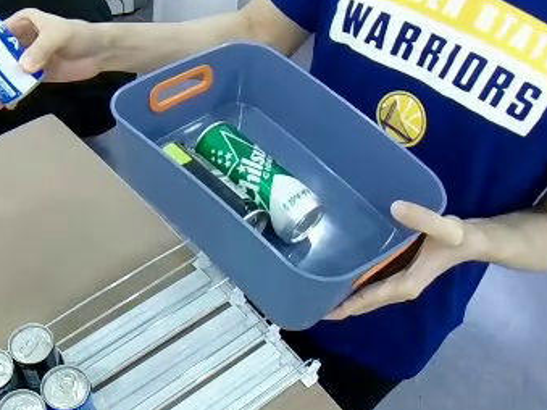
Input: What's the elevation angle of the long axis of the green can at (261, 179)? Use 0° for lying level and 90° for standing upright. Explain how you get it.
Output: Ends: right (314, 230); left (206, 129)
Axis, left to right (right, down, forward): x=0.68, y=0.66, z=-0.33
Up: x=0.19, y=-0.68, z=-0.71
Result: 5 degrees
